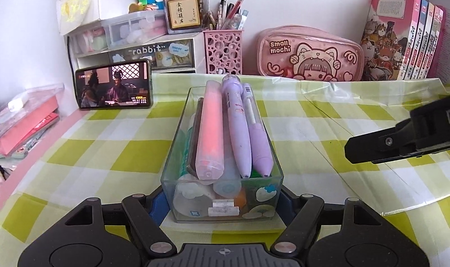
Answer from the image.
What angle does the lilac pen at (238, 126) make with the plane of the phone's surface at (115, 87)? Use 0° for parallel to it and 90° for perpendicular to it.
68°
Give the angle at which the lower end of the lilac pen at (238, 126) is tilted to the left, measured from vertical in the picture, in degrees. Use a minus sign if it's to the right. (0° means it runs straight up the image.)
-8
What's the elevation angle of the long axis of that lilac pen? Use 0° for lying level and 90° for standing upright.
7°
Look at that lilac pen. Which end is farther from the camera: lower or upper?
Upper
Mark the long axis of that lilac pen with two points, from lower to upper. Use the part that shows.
(245, 178) and (230, 74)
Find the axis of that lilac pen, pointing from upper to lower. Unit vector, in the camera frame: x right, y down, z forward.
x=0.03, y=0.63, z=-0.78
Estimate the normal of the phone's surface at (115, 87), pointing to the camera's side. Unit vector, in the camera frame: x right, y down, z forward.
x=-0.11, y=0.32, z=-0.94
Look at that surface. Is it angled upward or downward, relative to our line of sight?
Down
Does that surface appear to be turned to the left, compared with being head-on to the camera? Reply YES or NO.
YES
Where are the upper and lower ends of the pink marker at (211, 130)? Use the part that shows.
(215, 80) and (208, 180)
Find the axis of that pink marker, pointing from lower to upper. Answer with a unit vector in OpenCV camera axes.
x=-0.01, y=-0.59, z=0.81
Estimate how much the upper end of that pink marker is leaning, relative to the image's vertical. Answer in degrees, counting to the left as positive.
-4
